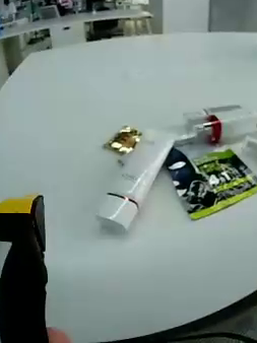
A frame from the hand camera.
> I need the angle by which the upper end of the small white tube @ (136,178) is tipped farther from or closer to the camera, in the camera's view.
Farther from the camera by 40°
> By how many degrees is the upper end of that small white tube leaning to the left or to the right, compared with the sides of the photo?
To the right by 28°
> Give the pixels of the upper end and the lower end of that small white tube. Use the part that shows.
(162,128) and (109,228)
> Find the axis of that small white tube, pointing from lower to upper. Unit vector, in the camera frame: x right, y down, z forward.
[0.40, -0.69, 0.61]
